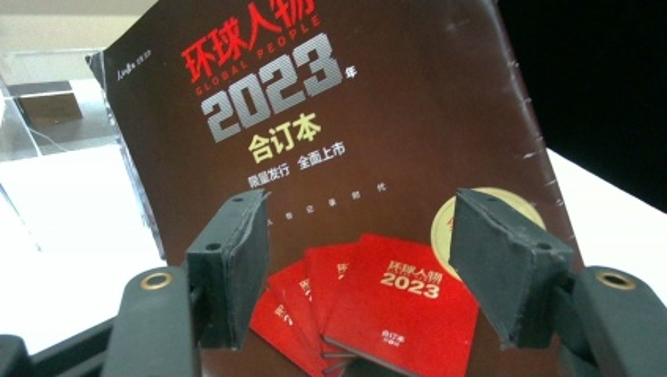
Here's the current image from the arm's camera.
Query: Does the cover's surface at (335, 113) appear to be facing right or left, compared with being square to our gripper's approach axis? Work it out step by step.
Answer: Normal (right, down, forward): [-0.36, 0.20, -0.91]
Fingers: [0.00, -0.30, 0.95]
Result: Left
